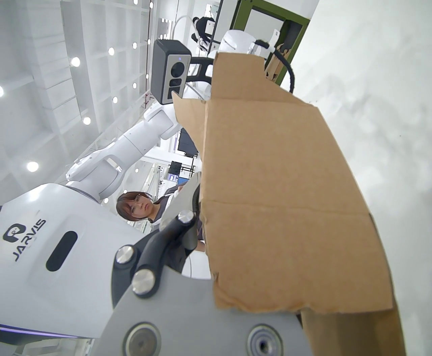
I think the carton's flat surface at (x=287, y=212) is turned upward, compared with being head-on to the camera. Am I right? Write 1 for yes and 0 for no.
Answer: 1
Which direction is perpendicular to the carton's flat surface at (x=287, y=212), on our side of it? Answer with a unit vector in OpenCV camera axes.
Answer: x=-0.01, y=-0.52, z=-0.85
